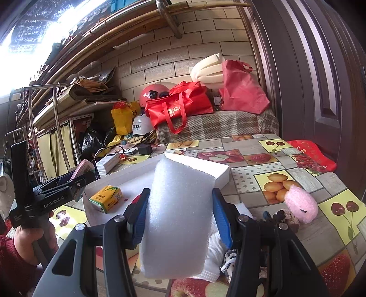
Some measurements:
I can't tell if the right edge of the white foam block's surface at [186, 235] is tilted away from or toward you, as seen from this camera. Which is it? Away
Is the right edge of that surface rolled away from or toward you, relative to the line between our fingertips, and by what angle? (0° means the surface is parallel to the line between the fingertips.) Away by 28°
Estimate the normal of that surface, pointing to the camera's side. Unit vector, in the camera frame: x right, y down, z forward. (0.49, -0.34, -0.81)
